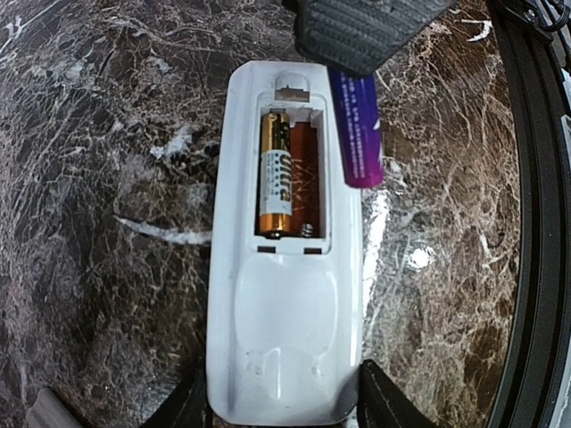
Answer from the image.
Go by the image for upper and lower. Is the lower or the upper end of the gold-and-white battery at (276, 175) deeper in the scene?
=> upper
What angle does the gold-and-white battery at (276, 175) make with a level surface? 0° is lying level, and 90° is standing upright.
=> 2 deg
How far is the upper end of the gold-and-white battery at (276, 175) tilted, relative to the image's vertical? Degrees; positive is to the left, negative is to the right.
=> -1
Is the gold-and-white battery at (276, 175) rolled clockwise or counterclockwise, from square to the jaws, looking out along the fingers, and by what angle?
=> 3 deg CW
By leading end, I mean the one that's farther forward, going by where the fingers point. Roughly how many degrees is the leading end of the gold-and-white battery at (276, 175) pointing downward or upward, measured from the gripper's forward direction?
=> 49 deg up
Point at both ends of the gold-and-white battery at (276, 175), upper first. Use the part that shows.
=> (277, 112) and (274, 238)
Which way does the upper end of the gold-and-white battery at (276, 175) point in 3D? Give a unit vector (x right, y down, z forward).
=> [0.01, -0.96, 0.30]
